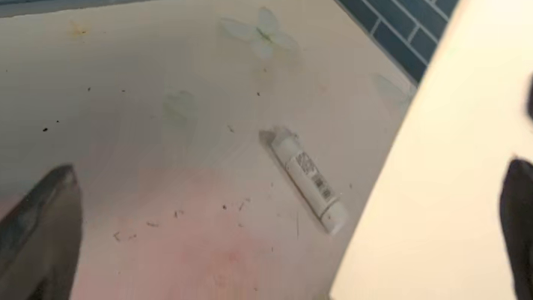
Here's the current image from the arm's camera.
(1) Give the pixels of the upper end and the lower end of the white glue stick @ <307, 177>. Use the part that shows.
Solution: <275, 129> and <341, 227>
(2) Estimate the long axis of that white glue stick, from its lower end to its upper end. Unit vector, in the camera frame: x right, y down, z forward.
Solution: x=-0.57, y=-0.74, z=0.35
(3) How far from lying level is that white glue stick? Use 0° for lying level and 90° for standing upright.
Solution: 1°
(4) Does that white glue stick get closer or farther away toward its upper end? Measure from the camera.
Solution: Farther away
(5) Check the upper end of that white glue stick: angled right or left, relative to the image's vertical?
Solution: Left
